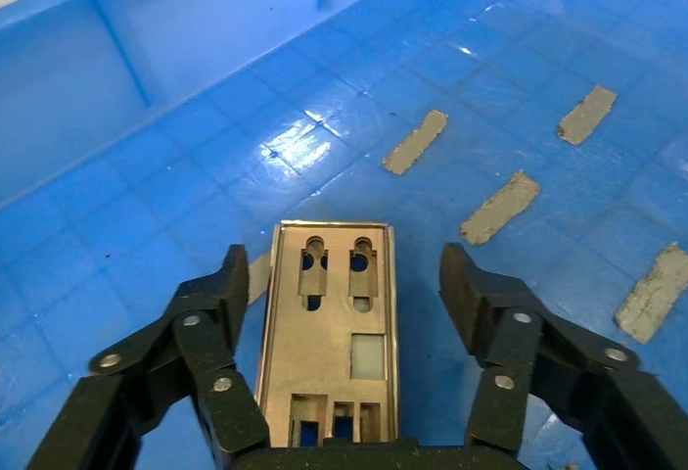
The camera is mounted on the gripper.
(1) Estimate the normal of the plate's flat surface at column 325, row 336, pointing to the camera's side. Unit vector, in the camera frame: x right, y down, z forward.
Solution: x=-0.02, y=-0.50, z=-0.86
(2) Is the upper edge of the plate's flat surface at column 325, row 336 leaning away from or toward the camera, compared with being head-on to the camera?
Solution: Away.
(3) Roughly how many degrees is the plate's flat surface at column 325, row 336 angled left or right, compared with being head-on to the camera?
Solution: 4 degrees left.
